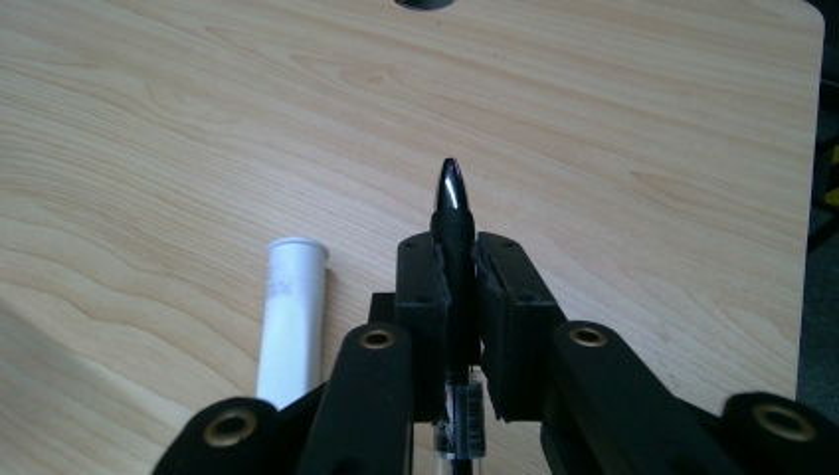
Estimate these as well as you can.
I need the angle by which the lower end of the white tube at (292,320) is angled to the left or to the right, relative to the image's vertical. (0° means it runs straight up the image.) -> 6 deg left
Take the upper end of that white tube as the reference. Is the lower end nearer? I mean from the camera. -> Yes
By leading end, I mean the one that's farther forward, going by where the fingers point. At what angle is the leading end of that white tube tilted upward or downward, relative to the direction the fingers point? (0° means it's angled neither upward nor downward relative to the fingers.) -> 46 deg up
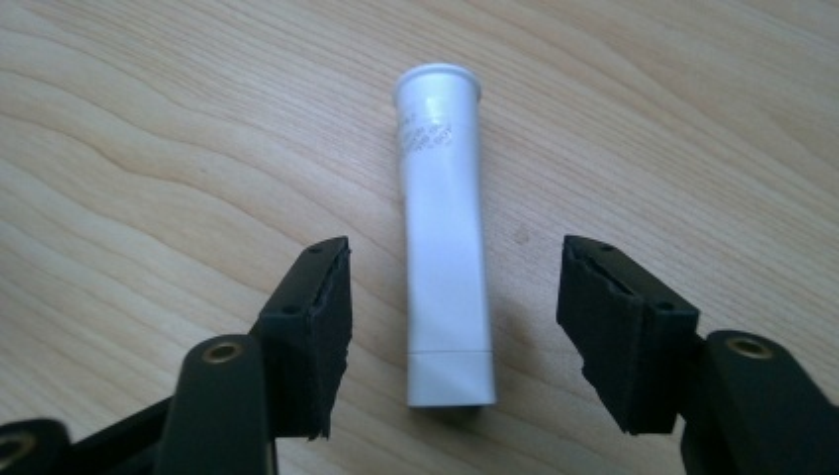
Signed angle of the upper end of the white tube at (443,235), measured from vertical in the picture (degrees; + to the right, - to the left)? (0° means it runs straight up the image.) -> -2
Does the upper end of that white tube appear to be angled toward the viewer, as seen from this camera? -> No
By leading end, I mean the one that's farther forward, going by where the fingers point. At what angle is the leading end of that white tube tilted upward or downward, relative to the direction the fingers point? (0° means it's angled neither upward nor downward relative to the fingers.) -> 54 deg up
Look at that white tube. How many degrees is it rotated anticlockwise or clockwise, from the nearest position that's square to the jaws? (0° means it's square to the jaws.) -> 2 deg anticlockwise
